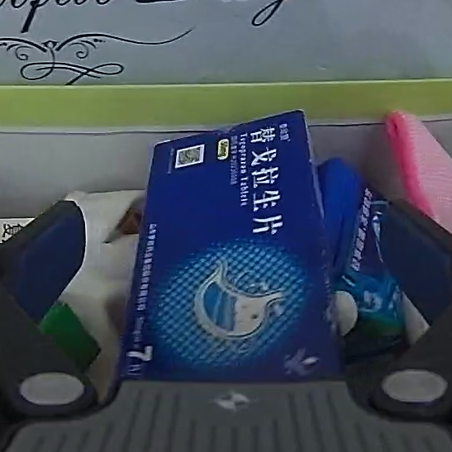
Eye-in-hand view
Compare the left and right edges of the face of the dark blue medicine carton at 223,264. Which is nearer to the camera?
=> The right edge.
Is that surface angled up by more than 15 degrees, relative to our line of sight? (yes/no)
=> Yes.
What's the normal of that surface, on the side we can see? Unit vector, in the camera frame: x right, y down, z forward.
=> [-0.27, -0.65, -0.71]
